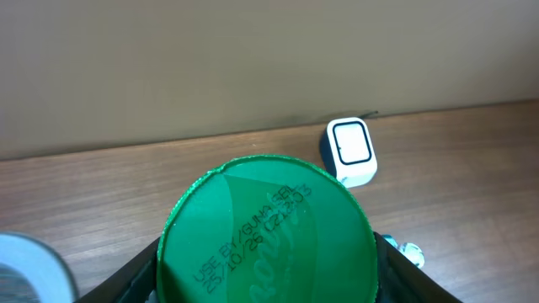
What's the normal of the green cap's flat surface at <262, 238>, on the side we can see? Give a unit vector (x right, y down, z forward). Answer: (0.04, -0.11, -0.99)
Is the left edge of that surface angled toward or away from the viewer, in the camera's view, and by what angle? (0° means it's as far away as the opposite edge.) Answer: toward by 1°
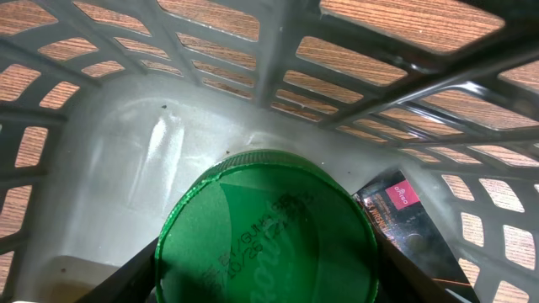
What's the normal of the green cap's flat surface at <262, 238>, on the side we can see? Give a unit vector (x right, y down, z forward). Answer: (0.03, 0.01, -1.00)
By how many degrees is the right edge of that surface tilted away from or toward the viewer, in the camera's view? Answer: 0°
